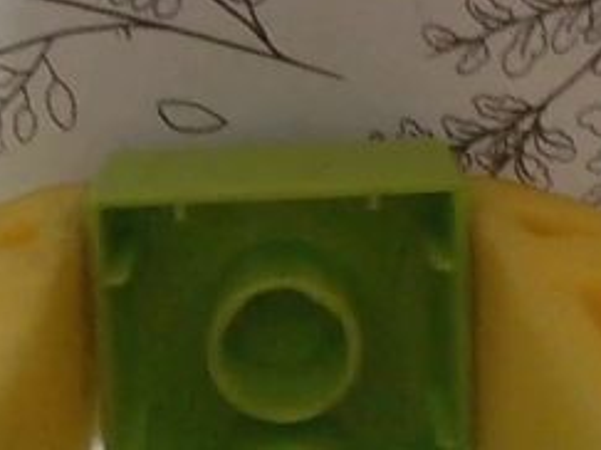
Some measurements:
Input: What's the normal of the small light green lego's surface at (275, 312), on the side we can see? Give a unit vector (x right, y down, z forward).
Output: [0.05, 0.35, -0.94]
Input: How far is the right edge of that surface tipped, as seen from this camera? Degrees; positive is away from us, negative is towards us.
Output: 2
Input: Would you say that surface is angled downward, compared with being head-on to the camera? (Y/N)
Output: Y
